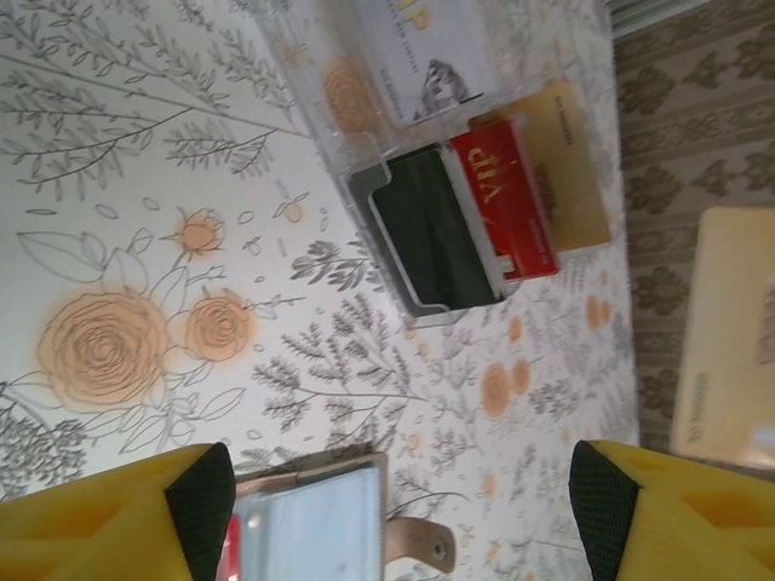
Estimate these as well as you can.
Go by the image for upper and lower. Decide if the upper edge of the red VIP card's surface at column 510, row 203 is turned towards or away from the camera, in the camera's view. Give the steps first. Normal (right, down, forward): x=-0.41, y=0.52, z=-0.75
Result: towards
